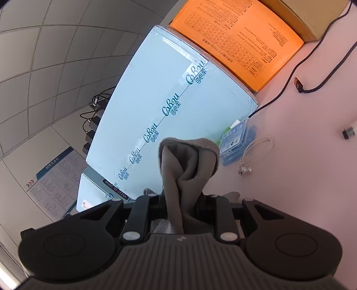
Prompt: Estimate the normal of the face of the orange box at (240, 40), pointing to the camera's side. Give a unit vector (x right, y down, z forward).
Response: x=-0.34, y=0.50, z=-0.80

